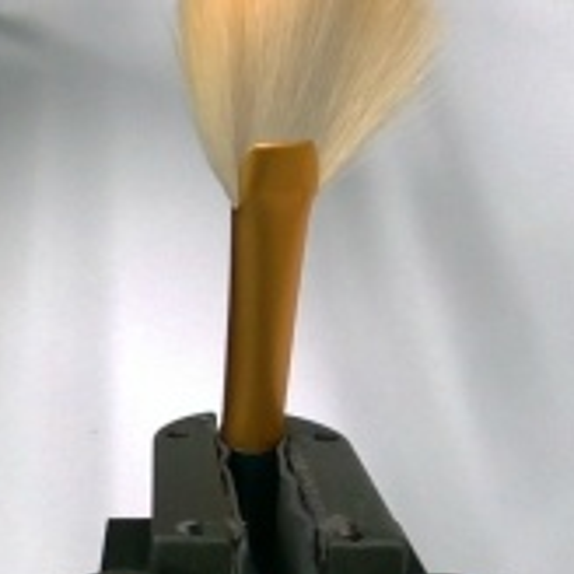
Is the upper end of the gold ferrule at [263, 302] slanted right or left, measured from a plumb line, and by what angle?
right by 12°
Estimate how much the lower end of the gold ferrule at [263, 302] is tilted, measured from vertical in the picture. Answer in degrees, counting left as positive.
5
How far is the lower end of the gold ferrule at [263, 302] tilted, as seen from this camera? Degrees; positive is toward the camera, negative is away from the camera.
-27
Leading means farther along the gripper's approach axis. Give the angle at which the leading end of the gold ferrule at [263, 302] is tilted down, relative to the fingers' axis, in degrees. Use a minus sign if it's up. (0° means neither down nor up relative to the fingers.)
73
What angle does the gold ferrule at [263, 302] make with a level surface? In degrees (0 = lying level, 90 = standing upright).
64°
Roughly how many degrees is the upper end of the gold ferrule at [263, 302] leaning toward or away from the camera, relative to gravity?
away from the camera by 24°
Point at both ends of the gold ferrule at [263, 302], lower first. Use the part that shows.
[249, 453] and [277, 142]
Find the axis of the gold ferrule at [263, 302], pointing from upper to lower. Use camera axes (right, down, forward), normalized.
(-0.09, 0.91, 0.42)
